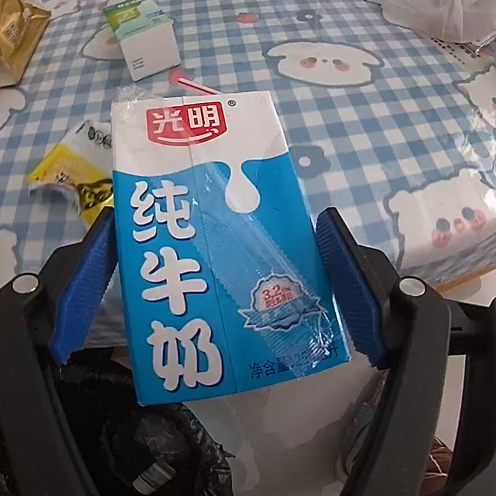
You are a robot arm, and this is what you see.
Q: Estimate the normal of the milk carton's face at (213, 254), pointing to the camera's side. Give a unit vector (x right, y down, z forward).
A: (0.15, -0.29, -0.94)
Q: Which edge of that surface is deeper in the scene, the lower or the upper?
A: upper
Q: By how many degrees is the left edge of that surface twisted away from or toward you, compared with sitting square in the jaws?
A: 5 degrees toward
